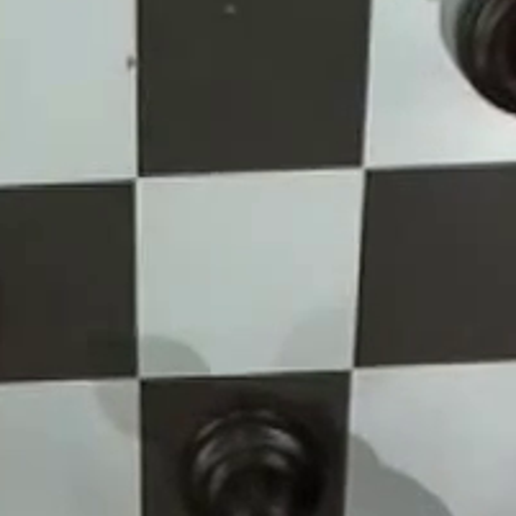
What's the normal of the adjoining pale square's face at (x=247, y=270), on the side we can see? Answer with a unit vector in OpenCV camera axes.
x=0.10, y=0.39, z=-0.91
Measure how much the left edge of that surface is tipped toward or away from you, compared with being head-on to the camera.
Toward me by 6°.
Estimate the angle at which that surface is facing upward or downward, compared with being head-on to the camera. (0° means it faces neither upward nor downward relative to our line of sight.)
Downward by 24°.
